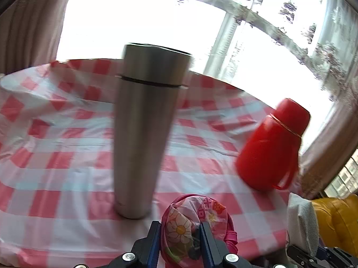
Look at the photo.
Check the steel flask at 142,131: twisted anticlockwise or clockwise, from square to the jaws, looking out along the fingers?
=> clockwise
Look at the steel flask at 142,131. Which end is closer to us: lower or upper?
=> upper
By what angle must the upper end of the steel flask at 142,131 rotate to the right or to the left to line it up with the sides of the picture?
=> turn it 7° left
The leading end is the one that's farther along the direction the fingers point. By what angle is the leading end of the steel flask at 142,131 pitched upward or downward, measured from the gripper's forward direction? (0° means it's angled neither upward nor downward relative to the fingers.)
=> 59° down
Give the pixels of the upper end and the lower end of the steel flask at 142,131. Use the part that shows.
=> 157,45 and 135,219
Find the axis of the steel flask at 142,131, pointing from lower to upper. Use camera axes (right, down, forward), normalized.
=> (0.23, -0.85, -0.47)
